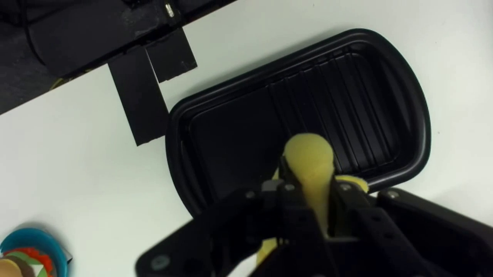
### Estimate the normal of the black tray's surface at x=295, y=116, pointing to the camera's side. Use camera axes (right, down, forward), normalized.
[-0.15, 0.03, -0.99]

